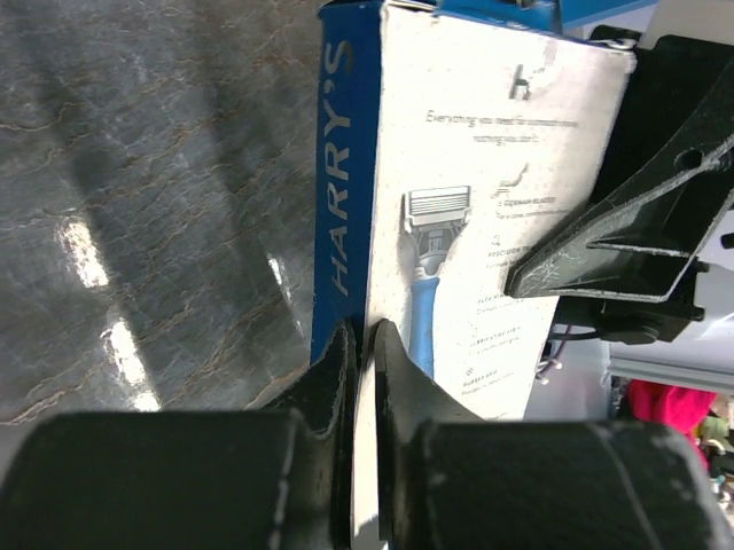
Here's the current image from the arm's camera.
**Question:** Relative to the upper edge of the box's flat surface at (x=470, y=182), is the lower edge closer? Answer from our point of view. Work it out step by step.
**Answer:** Normal (right, down, forward): [0.57, 0.40, -0.72]
Result: Nope.

